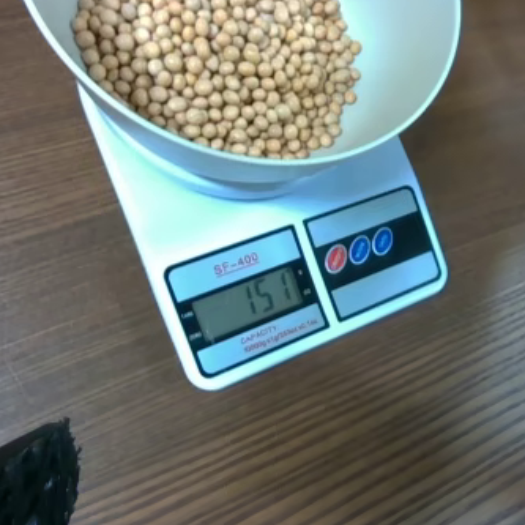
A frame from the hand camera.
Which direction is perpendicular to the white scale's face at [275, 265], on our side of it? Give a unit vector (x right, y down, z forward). (0.23, -0.09, -0.97)
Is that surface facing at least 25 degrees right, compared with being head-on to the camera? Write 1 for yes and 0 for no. 0
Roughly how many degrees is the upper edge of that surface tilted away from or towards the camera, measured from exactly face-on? 5 degrees away from the camera
